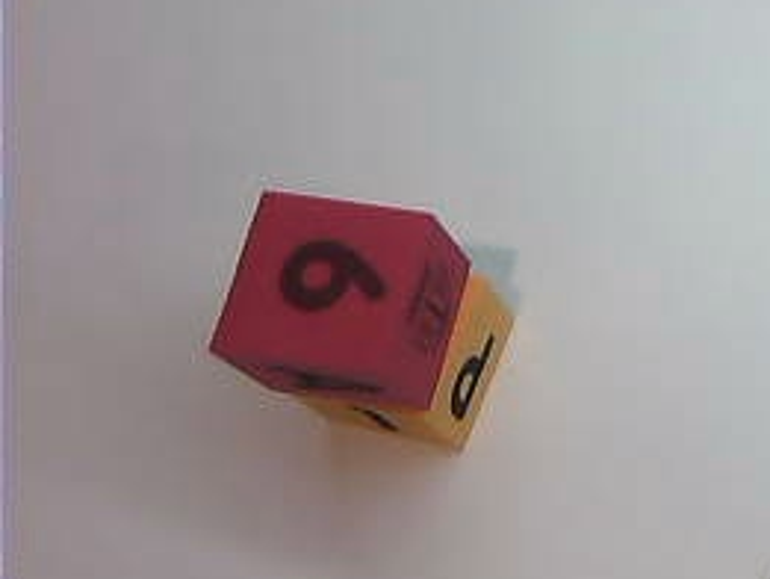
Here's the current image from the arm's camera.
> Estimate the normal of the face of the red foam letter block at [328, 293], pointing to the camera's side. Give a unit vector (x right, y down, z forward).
(-0.30, -0.28, -0.91)
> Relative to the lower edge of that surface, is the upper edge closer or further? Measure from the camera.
further
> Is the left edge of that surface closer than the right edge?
nope
